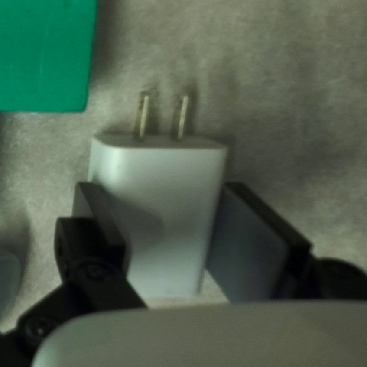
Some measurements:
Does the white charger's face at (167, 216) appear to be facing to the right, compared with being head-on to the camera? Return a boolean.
true
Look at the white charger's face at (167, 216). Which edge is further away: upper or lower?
the lower edge
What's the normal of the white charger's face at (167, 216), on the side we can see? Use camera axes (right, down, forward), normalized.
[0.38, 0.29, -0.88]
